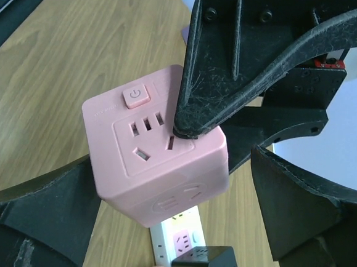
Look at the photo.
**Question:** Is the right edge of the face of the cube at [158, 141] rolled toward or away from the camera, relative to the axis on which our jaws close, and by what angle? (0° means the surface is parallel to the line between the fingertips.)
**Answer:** 5° toward

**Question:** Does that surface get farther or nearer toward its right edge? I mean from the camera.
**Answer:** nearer

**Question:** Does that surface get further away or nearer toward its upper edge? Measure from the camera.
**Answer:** further away

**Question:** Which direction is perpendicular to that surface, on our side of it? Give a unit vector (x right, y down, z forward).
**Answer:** [-0.13, -0.45, -0.88]

